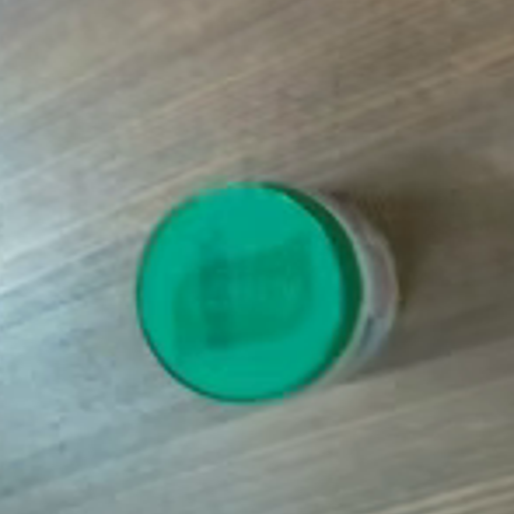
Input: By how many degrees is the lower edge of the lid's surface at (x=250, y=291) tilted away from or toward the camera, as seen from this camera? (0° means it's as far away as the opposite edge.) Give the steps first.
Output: Normal (right, down, forward): x=-0.32, y=0.01, z=-0.95
Result: 2 degrees away.
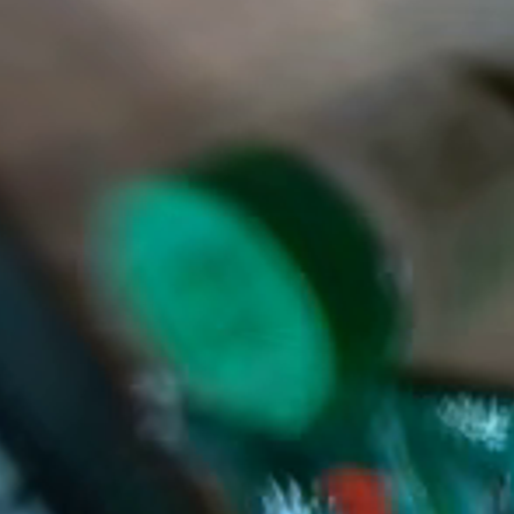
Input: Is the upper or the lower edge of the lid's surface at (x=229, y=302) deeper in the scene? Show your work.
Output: Normal (right, down, forward): x=-0.75, y=0.47, z=-0.47
Result: Lower.
